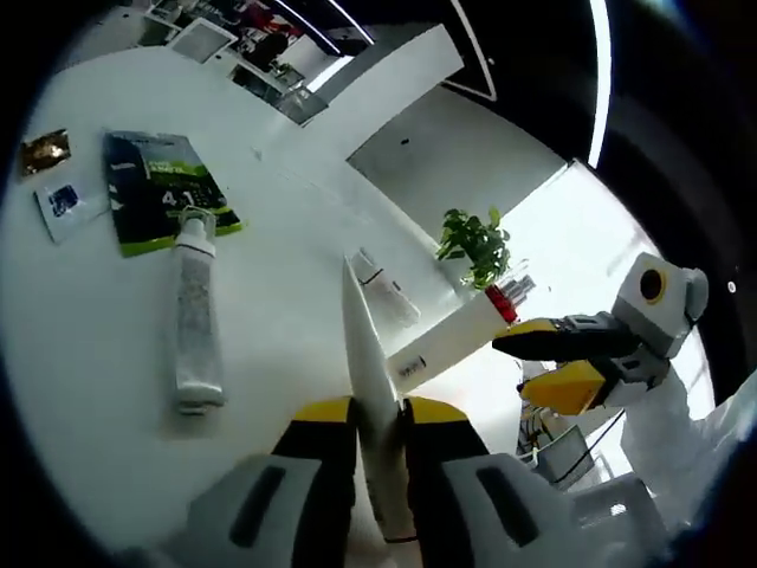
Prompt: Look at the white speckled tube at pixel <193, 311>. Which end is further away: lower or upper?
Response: The upper end

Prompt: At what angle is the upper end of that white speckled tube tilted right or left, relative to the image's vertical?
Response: 2° left

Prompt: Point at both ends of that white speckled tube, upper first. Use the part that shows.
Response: <200, 208> and <208, 414>

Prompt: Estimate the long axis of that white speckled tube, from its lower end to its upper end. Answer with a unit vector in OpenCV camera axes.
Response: [-0.40, -0.80, 0.45]

